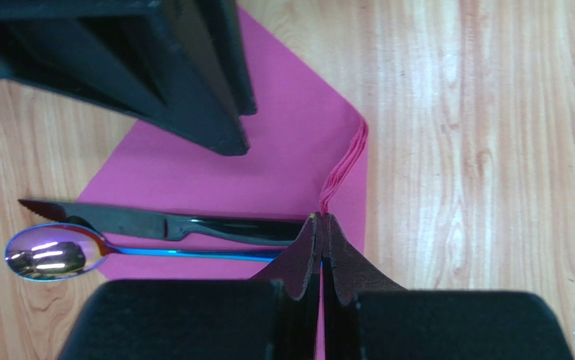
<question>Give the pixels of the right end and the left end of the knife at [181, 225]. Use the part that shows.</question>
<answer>[302, 237] and [16, 209]</answer>
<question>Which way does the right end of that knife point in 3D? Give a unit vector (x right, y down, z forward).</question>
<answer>[0.98, 0.08, -0.20]</answer>
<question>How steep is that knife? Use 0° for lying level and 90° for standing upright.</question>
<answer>1 degree</answer>
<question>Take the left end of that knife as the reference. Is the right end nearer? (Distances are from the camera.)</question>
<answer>yes</answer>
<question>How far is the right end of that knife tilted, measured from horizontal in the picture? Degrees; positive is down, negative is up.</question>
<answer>6</answer>
